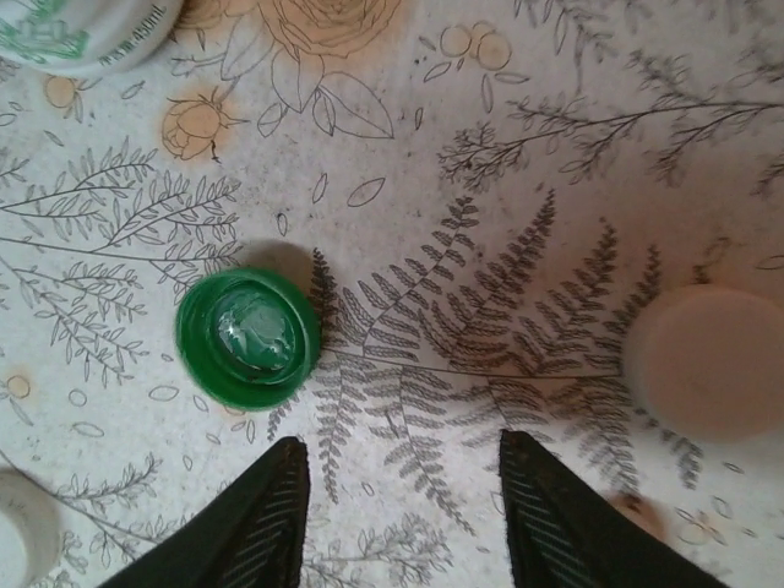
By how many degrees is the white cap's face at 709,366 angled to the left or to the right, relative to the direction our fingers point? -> 7 deg to the left
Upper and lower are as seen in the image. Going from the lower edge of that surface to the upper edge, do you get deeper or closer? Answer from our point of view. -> closer
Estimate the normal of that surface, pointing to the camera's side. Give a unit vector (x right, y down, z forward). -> [-0.13, 0.08, -0.99]
